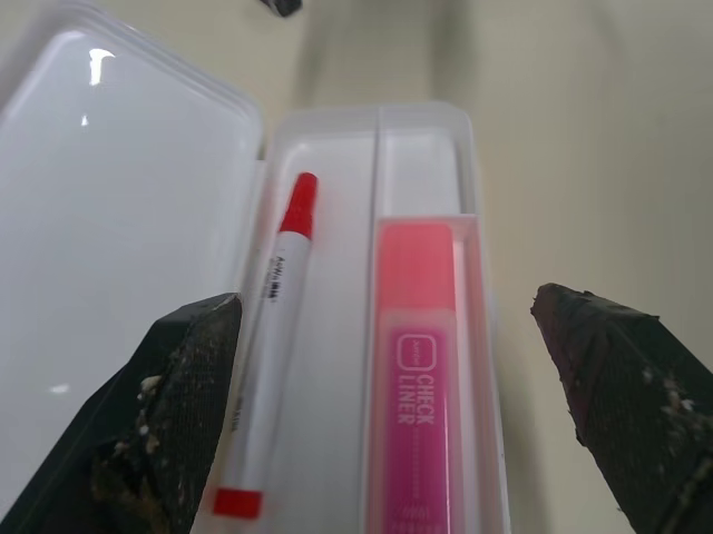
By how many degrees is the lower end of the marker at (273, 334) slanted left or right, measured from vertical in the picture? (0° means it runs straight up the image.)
12° left.
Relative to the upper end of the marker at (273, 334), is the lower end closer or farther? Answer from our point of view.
Closer.
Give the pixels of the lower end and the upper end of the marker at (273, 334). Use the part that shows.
(235, 517) and (306, 173)
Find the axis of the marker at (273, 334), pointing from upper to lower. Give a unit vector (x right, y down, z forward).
(-0.11, 0.88, -0.47)
